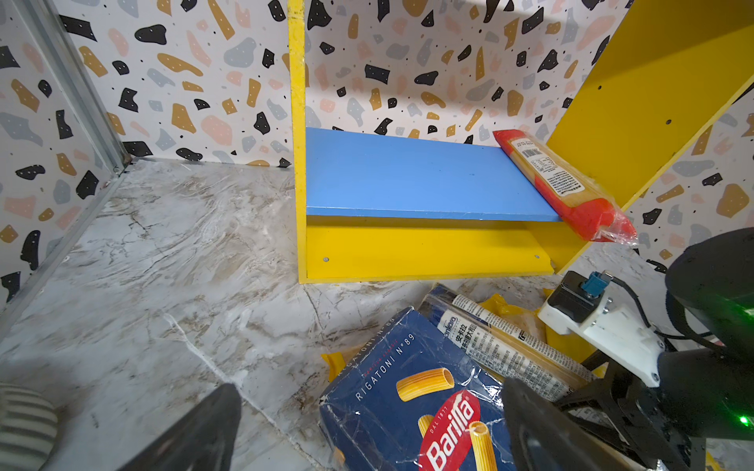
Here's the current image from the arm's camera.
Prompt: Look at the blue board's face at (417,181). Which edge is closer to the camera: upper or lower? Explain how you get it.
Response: Normal (right, down, forward): x=0.19, y=-0.71, z=-0.68
Result: Lower

